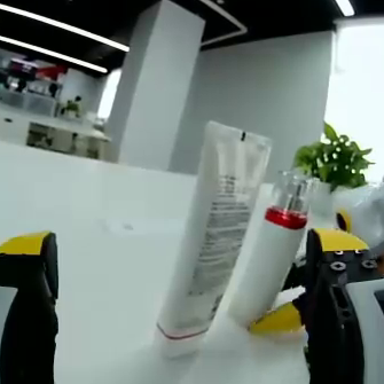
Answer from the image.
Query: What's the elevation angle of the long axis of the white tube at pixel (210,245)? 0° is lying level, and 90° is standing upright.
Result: 86 deg
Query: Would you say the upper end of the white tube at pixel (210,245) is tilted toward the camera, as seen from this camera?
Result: Yes
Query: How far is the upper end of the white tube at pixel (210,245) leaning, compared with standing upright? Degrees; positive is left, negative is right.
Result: 0
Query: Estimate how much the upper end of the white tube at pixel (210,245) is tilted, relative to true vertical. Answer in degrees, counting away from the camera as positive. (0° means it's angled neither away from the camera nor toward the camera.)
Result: 4
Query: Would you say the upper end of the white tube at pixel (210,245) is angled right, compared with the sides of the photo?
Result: Yes
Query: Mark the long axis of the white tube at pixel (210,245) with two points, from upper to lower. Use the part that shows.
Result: (241,128) and (167,356)
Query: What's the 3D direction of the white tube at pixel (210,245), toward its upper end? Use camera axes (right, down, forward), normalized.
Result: [0.25, -0.96, -0.14]
